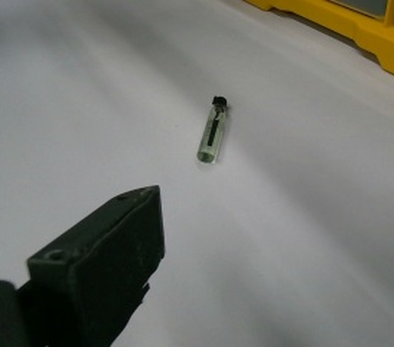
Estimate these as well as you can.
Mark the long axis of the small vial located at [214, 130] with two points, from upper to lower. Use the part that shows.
[222, 97] and [205, 163]
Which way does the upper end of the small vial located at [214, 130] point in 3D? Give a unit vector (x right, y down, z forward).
(0.21, -0.80, 0.56)
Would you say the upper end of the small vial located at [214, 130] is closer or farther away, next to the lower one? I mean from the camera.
farther away
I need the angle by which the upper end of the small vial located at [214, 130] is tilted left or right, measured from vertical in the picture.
right by 15 degrees
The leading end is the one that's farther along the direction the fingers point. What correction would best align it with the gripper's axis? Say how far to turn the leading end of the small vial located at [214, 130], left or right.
turn it left by 5 degrees
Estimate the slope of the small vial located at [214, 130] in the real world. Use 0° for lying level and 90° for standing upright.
2 degrees
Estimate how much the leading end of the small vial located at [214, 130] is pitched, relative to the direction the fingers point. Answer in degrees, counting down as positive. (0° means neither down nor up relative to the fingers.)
-36
